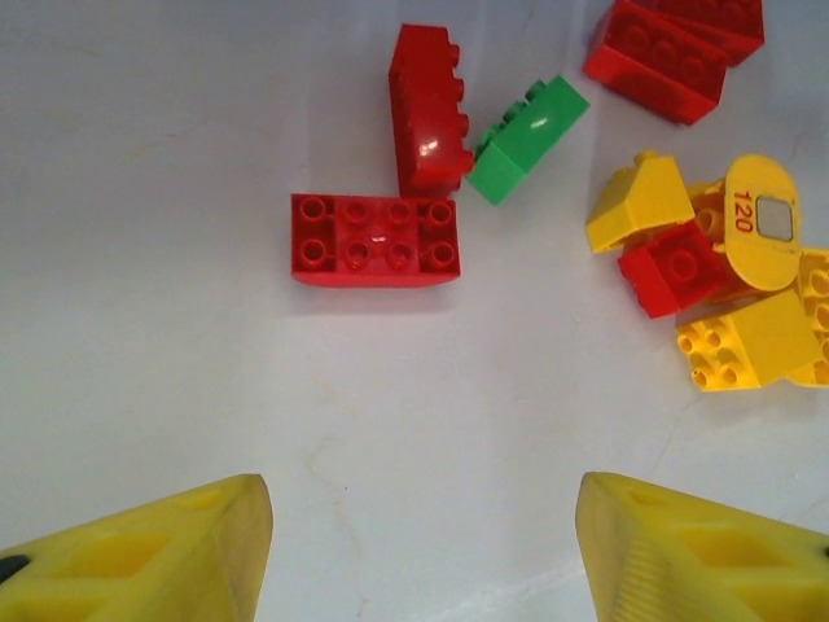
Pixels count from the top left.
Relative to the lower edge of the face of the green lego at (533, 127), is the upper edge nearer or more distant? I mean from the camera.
more distant

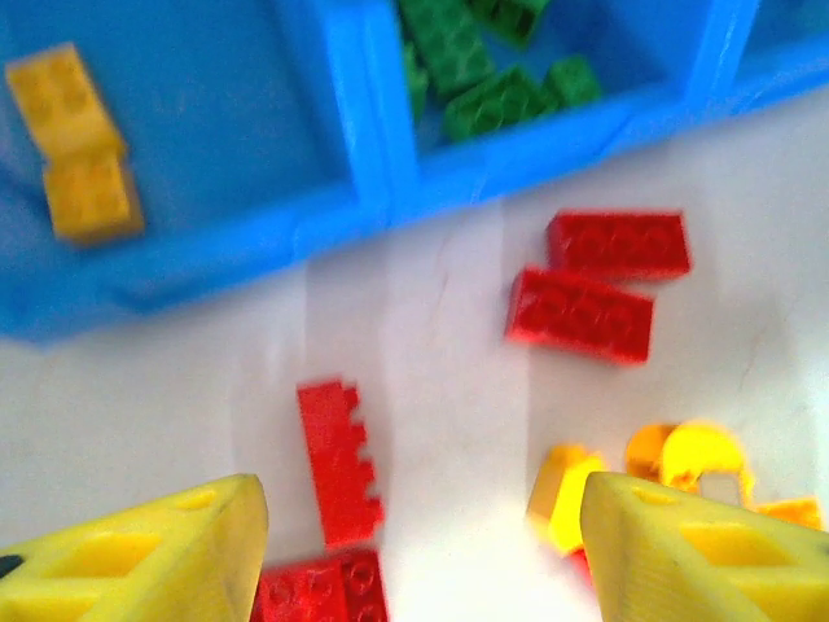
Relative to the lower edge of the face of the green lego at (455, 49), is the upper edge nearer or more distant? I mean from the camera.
more distant

